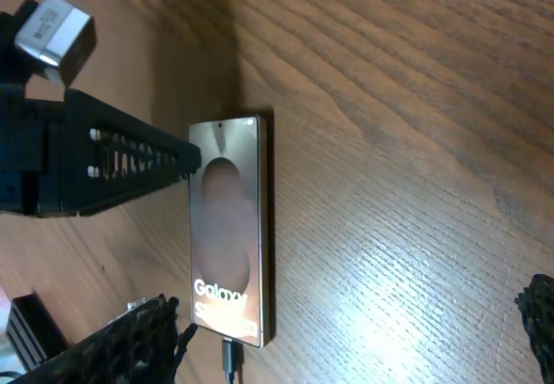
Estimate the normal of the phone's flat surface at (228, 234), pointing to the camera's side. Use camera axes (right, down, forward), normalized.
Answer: (-0.66, 0.06, -0.75)
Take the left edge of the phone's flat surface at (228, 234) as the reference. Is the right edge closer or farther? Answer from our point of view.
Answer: closer
